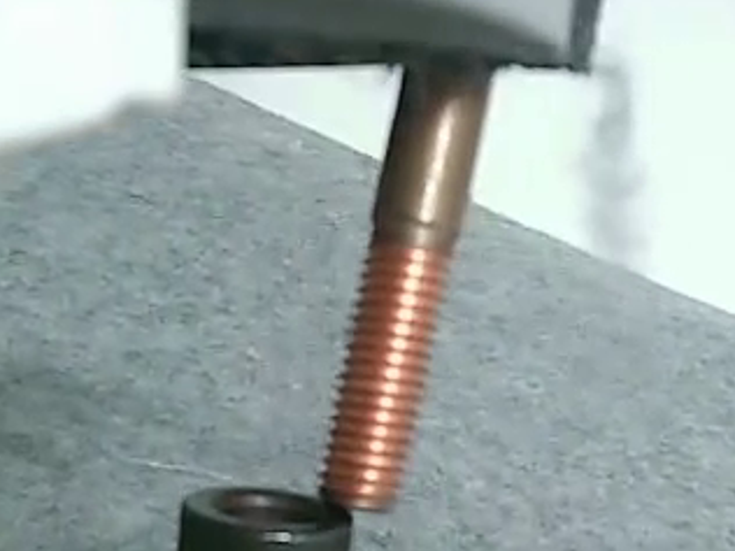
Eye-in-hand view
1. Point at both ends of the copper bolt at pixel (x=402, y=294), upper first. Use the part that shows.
(x=450, y=62) and (x=357, y=509)
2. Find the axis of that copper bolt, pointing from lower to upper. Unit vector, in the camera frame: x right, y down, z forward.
x=0.20, y=-0.97, z=0.14
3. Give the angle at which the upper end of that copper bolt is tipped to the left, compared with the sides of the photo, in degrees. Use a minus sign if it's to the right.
-12
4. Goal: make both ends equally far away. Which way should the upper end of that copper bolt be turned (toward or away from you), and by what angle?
Turn it toward me by 8 degrees
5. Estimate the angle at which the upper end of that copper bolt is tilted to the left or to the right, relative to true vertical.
Left by 6 degrees
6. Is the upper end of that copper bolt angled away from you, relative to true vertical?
Yes
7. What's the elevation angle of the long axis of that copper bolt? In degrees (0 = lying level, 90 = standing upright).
53 degrees
